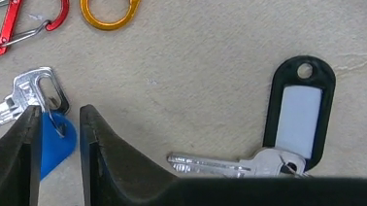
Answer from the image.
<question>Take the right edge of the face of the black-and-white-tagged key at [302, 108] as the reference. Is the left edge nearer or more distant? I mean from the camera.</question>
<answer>Nearer</answer>
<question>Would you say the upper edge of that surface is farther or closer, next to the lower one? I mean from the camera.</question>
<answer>Closer</answer>
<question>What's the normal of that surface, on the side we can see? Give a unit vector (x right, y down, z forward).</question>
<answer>x=0.13, y=0.25, z=-0.96</answer>
